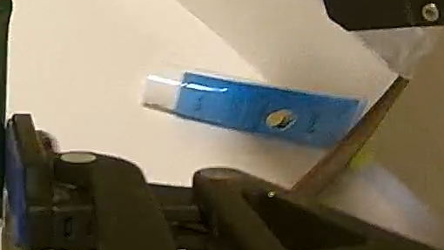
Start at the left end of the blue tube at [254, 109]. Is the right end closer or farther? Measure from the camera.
farther
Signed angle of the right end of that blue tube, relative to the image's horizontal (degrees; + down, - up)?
12
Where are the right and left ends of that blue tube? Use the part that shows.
[364, 131] and [144, 84]
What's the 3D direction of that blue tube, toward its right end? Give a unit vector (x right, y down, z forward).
[0.97, 0.23, 0.10]
